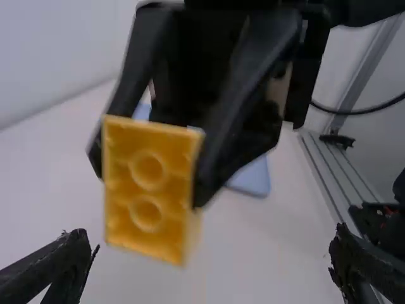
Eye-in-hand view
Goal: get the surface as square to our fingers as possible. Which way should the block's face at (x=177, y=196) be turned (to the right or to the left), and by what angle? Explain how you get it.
Normal (right, down, forward): (-0.31, 0.13, -0.94)
Fingers: (0.02, -0.43, 0.90)
Result: turn it 18 deg to the right
